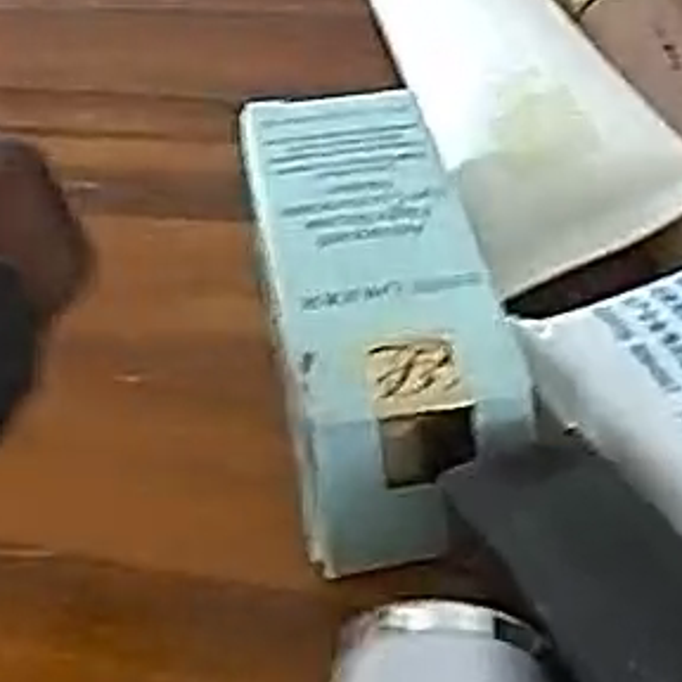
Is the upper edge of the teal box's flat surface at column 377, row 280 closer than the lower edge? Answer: No.
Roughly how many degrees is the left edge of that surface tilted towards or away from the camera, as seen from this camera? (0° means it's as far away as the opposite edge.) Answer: Away by 4°.
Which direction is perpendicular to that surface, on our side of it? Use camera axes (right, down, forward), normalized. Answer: x=-0.06, y=-0.76, z=-0.65
